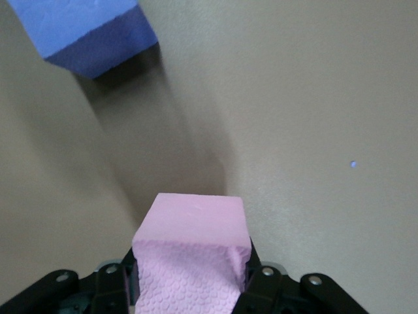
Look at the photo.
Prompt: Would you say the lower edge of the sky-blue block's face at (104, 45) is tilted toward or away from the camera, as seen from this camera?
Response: Away.

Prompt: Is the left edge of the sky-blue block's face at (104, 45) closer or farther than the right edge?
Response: Closer.

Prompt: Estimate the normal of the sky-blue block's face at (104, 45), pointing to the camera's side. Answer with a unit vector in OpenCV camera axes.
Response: [0.47, 0.87, 0.12]

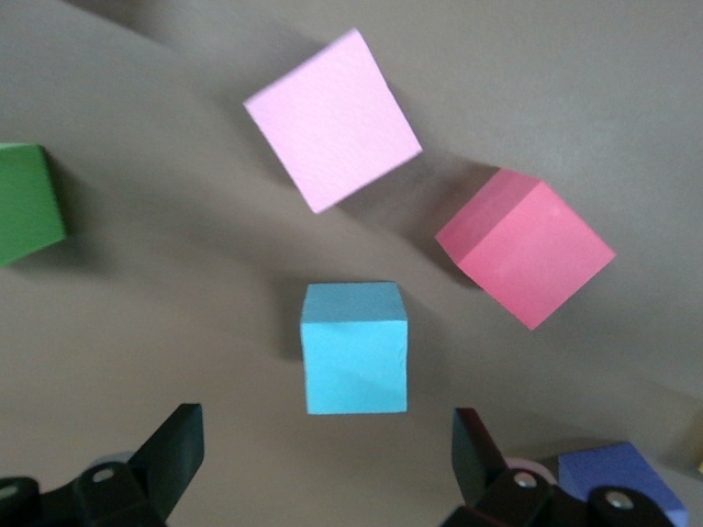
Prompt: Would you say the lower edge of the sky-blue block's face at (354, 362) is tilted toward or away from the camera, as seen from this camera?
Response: Away.

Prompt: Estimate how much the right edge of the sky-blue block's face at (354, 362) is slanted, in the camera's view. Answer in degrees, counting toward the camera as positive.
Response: 0

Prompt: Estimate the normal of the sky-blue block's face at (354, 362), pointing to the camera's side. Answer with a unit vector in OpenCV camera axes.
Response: [0.00, 0.31, -0.95]

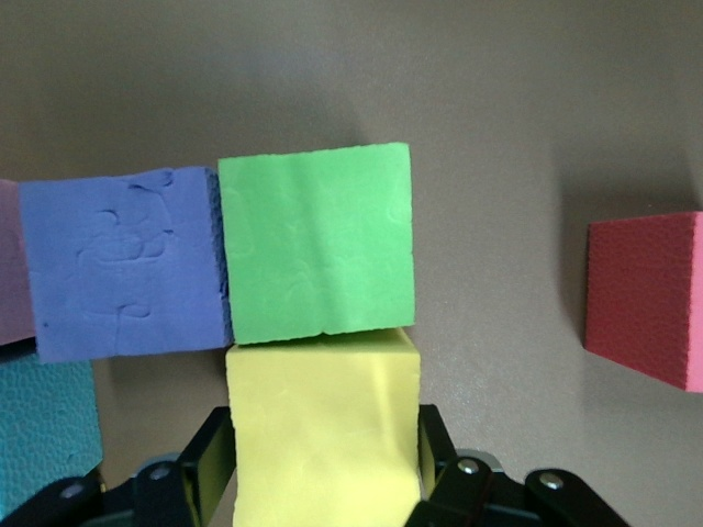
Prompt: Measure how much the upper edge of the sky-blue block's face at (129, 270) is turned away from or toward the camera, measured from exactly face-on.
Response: 3 deg toward.

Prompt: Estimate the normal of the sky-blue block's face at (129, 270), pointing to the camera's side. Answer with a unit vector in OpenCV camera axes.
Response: [0.02, 0.03, -1.00]

